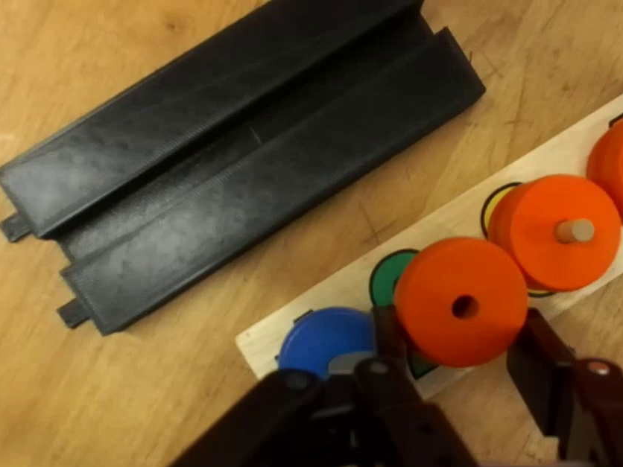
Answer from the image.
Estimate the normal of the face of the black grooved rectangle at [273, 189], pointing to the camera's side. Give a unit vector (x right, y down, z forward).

(-0.01, -0.06, -1.00)

